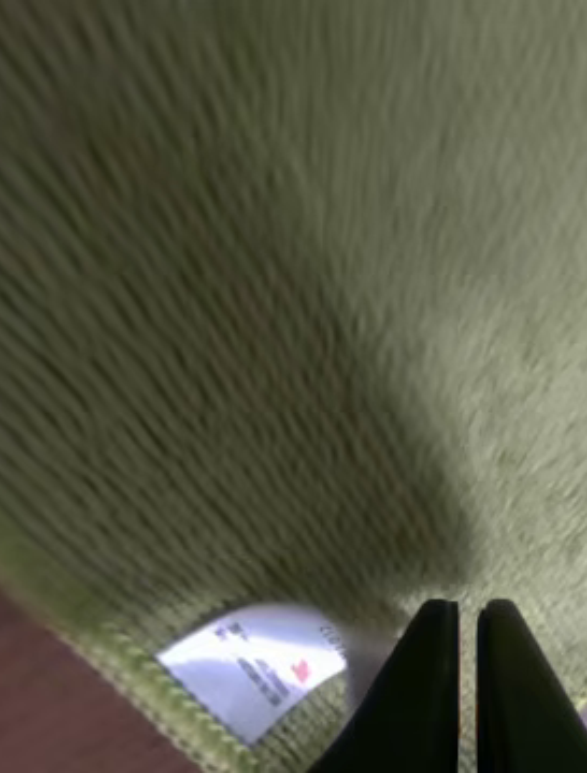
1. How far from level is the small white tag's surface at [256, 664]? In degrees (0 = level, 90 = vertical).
1°
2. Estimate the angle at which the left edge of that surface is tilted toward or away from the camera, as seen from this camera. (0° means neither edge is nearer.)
9° toward the camera
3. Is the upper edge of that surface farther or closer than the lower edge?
closer
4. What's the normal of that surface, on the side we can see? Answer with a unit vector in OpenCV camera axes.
(0.11, 0.42, -0.90)
